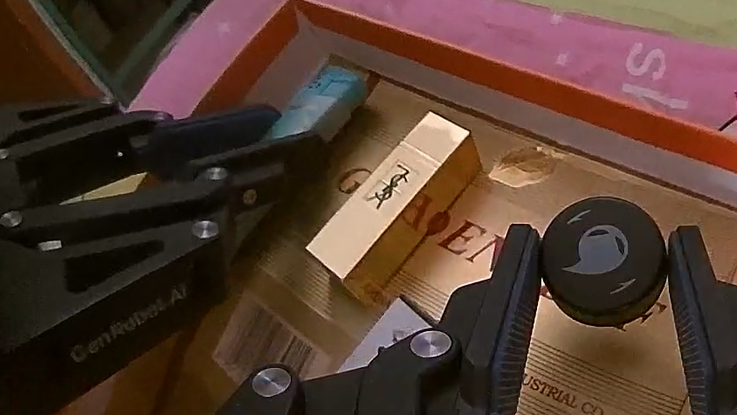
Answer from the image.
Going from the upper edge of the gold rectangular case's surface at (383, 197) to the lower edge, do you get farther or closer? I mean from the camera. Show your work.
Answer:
Normal (right, down, forward): [-0.38, -0.48, -0.79]
Result: closer
